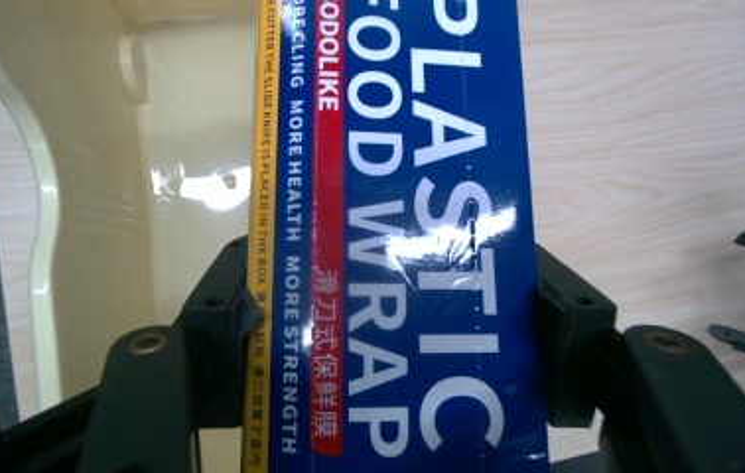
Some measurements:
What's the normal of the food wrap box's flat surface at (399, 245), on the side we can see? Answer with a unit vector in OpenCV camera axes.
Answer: x=0.15, y=-0.18, z=-0.97
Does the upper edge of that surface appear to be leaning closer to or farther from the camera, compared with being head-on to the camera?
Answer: Farther.
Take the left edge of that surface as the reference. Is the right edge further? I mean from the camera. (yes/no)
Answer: Yes.
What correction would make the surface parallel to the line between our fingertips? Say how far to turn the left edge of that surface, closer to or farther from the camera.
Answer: Turn it farther from the camera by 3°.
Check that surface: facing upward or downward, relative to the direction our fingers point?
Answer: Up.
